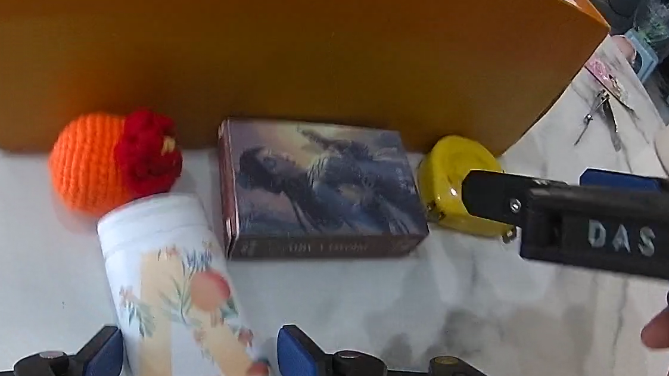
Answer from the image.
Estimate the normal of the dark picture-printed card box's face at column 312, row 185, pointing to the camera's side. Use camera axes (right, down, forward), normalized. (0.34, -0.51, -0.79)
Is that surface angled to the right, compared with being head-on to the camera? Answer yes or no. yes
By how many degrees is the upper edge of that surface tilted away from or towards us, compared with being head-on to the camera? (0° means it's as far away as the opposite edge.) away by 33°
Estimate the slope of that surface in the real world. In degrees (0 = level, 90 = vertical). 1°
